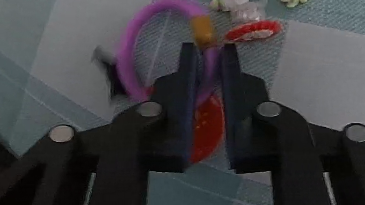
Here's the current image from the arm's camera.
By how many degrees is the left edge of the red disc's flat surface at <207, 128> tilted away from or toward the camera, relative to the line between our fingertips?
7° away from the camera

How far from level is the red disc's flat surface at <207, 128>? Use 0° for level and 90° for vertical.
8°

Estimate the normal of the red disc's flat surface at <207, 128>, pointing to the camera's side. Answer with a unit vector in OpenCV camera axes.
(-0.22, 0.06, -0.97)

